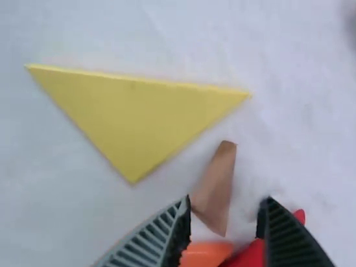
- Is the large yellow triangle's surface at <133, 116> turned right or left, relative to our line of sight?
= left
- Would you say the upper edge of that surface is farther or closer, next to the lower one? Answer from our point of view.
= closer
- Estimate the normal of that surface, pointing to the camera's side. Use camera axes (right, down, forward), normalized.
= [-0.26, 0.22, -0.94]
